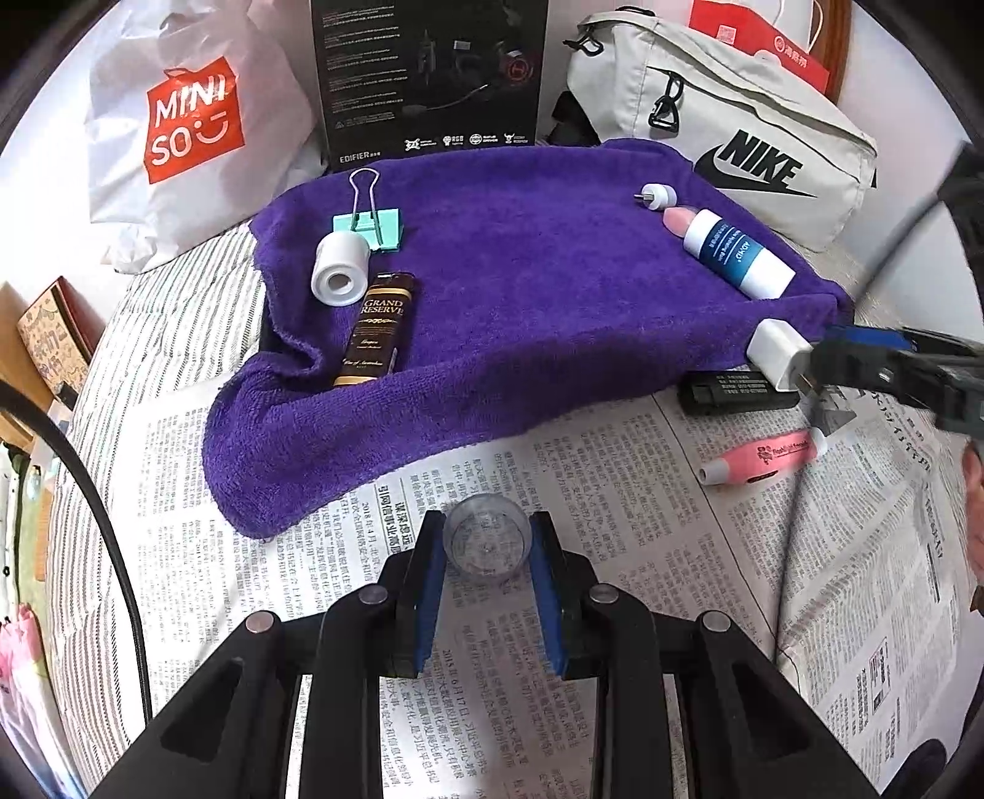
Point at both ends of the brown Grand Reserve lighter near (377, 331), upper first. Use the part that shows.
(401, 270) and (355, 393)
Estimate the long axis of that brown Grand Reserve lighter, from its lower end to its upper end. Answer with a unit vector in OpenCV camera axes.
[0.06, -0.81, 0.59]
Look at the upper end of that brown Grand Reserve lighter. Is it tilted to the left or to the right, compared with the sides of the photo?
right
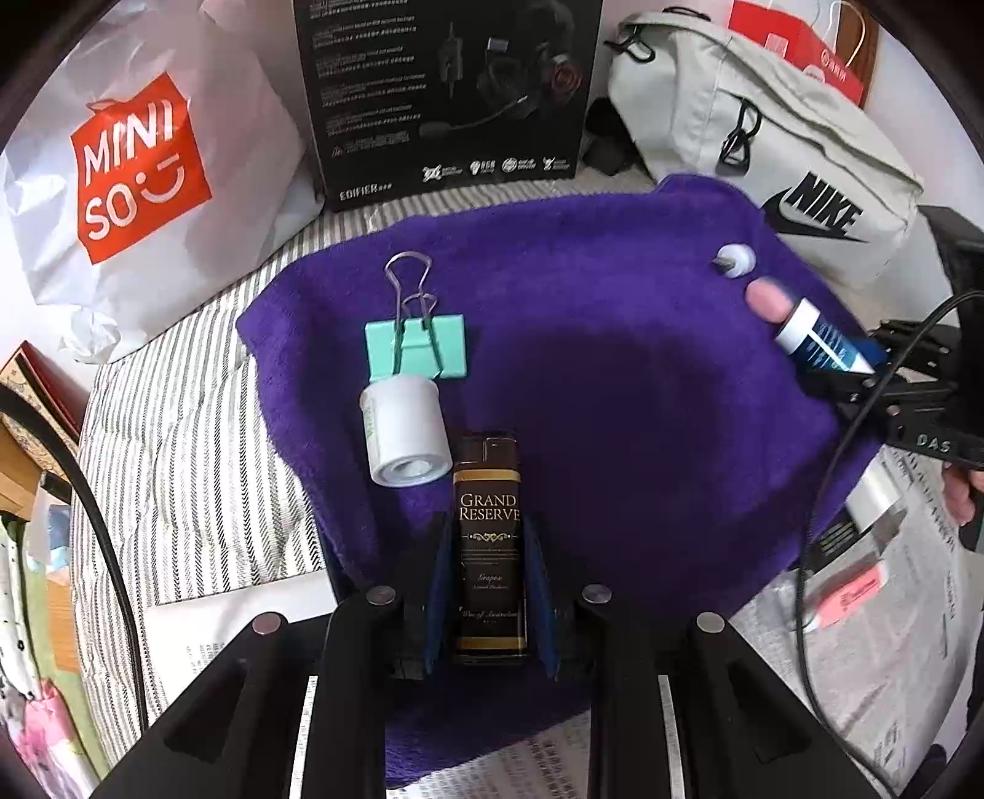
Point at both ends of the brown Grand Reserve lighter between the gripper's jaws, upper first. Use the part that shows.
(481, 433) and (495, 662)
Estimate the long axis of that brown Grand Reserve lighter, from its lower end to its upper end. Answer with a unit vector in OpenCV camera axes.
[-0.06, -0.83, 0.55]
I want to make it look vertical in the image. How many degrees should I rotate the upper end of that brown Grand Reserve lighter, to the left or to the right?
turn it right by 3 degrees
